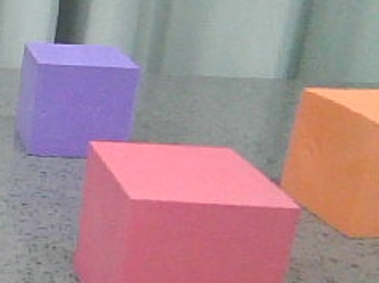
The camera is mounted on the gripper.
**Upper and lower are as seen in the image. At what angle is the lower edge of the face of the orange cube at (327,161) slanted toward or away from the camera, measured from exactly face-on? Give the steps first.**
Normal (right, down, forward): [-0.88, 0.02, -0.47]
Result: 2 degrees away from the camera

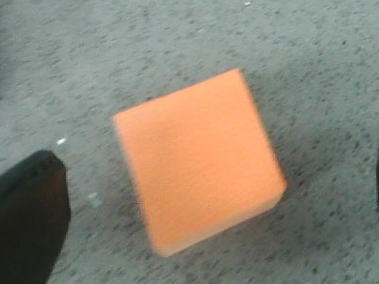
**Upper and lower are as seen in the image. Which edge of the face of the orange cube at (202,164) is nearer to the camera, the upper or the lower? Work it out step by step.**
Normal (right, down, forward): [-0.02, -0.25, -0.97]
Result: the lower edge

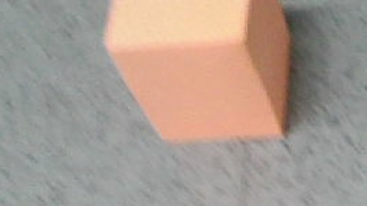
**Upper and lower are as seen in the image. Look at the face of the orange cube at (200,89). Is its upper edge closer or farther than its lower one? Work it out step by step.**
Normal (right, down, forward): [-0.15, 0.77, -0.62]
Result: closer

